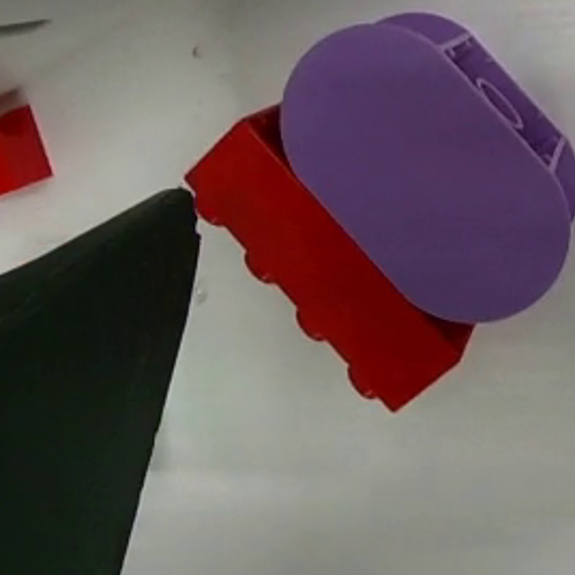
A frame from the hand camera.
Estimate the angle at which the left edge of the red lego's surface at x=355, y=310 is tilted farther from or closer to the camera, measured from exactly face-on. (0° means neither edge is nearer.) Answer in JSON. {"direction": "farther", "degrees": 21}
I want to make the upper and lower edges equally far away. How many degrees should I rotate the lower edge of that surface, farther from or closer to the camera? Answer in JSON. {"turn": "closer", "degrees": 34}
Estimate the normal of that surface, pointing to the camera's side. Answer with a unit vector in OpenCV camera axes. [-0.37, 0.51, -0.78]
